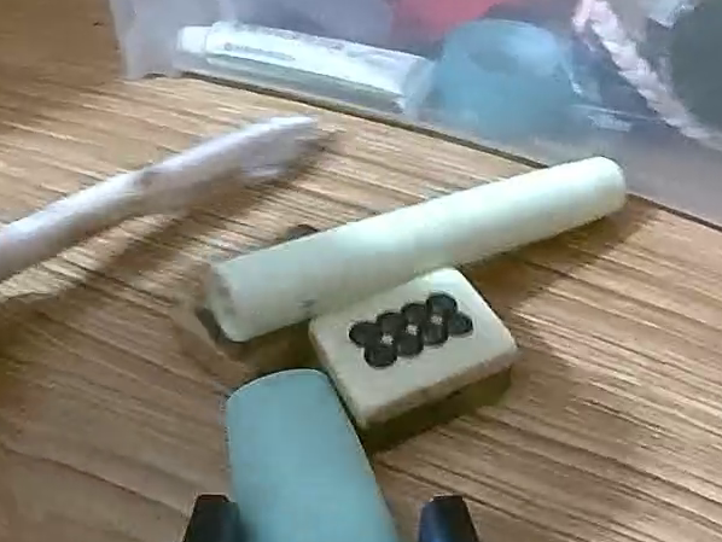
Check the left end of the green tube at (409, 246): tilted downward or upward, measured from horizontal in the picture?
Down.
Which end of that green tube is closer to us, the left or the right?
Left.
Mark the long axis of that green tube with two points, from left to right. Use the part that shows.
(194, 318) and (624, 178)
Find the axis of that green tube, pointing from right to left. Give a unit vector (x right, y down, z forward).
x=-0.84, y=0.28, z=-0.47
